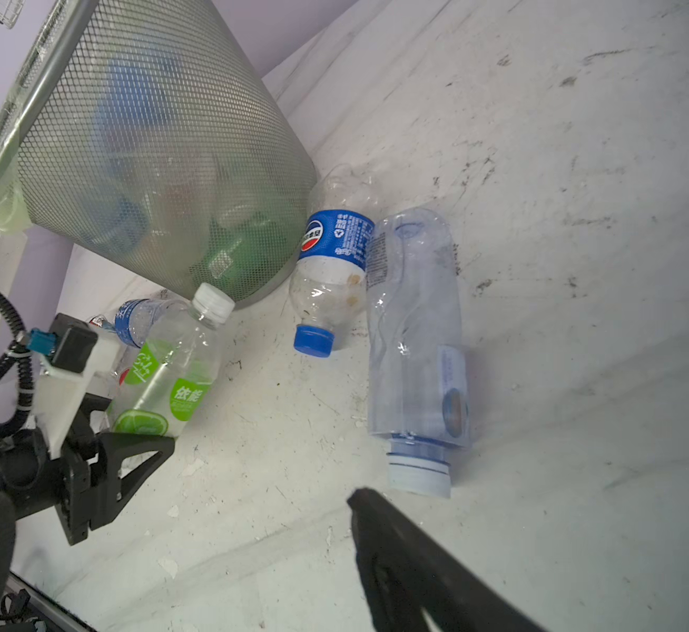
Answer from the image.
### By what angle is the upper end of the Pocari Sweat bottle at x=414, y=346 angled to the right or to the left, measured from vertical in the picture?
2 degrees left.

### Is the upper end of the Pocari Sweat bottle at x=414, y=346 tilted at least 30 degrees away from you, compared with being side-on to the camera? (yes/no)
No.

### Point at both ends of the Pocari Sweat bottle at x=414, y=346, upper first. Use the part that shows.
x=410, y=208 and x=419, y=493

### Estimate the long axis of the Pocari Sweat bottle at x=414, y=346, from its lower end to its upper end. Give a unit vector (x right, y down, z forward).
(0.04, -0.92, 0.38)

